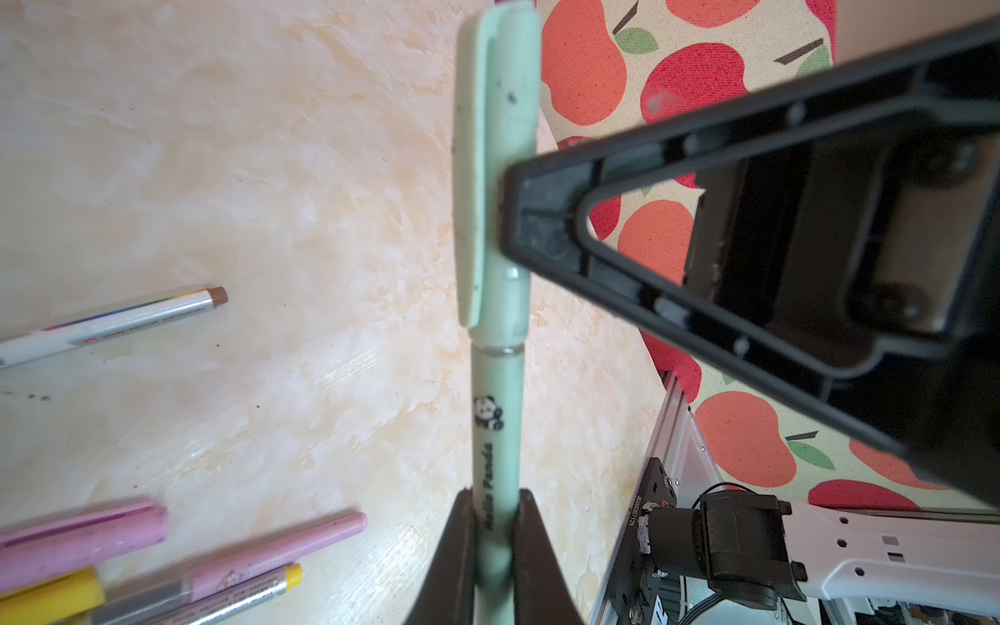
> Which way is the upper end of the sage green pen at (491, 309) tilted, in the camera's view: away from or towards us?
Towards us.
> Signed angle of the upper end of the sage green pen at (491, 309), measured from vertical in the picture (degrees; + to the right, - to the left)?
-1
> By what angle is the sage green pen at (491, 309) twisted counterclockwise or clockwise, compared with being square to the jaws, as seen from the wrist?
Counterclockwise by 1°.
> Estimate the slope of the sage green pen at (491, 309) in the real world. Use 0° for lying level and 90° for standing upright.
26°.
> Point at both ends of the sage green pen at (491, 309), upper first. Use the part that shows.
(483, 0) and (497, 624)
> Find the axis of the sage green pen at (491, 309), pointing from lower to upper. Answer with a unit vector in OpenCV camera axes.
[-0.02, -0.97, -0.26]
